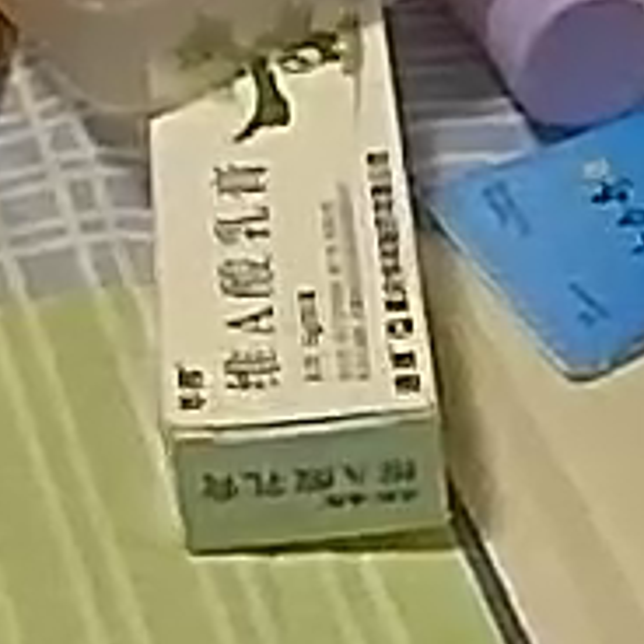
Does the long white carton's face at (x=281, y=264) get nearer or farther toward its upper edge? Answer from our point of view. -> farther
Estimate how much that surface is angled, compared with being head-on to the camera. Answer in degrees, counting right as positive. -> -5
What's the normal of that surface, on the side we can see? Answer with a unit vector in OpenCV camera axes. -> [-0.05, -0.71, -0.70]
